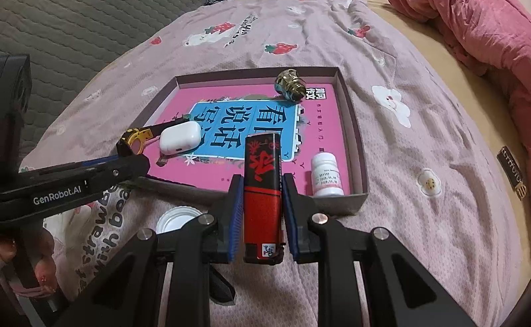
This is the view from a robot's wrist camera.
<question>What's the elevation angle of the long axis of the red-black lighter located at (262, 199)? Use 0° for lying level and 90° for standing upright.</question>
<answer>18°</answer>
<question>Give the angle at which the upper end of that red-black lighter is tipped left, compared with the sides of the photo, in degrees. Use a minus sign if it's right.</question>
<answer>2</answer>
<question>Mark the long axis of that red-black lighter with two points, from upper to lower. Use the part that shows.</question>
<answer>(259, 132) and (265, 265)</answer>
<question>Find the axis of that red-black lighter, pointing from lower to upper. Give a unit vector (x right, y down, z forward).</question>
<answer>x=-0.05, y=-0.96, z=0.28</answer>
